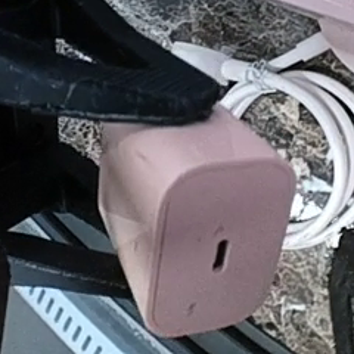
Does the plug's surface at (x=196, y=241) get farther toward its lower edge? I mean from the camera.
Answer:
yes
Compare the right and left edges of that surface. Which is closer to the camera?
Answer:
left
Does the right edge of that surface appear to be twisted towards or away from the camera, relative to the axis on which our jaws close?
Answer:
away
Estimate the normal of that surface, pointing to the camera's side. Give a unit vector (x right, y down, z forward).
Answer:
[0.35, 0.47, -0.81]
